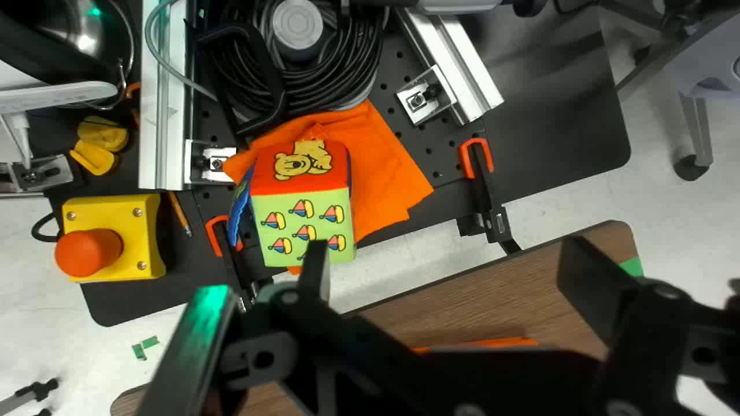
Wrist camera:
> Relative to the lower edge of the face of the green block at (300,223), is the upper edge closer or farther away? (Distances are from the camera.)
Closer
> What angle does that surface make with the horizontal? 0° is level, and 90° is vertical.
14 degrees
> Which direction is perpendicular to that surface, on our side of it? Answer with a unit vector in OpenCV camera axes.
[-0.02, 0.28, -0.96]
